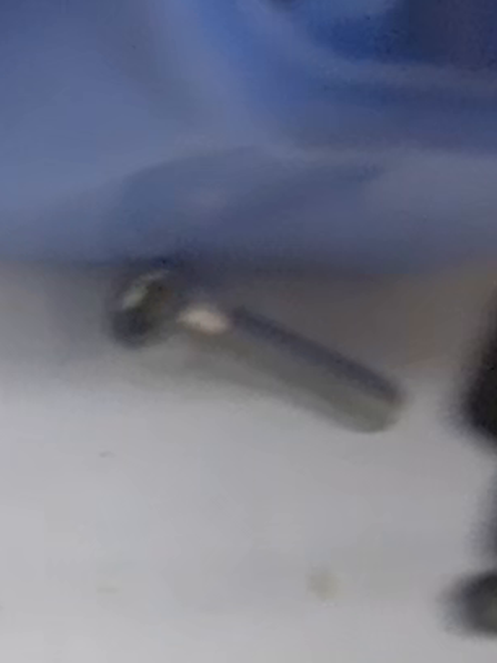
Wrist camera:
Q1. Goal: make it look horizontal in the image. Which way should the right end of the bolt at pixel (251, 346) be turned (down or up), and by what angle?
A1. turn it up by 24°

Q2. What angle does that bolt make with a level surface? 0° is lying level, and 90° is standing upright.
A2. 2°

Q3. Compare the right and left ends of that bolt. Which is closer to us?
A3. left

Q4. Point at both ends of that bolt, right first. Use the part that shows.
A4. (397, 413) and (118, 286)

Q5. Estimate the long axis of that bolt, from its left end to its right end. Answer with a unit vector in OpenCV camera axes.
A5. x=0.62, y=0.36, z=0.69

